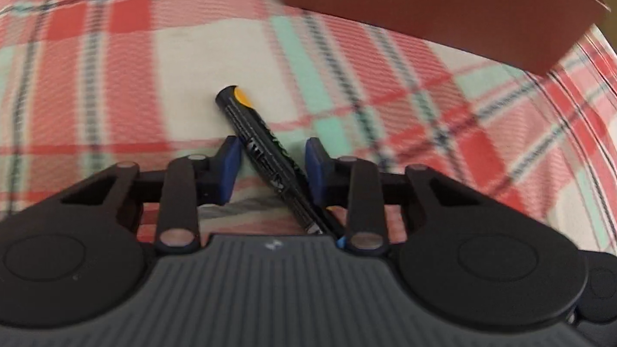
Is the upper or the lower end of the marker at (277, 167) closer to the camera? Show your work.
Ends: lower (332, 243); upper (224, 88)
Axis, upper to lower (right, down, forward): [0.57, 0.79, -0.20]
Result: lower

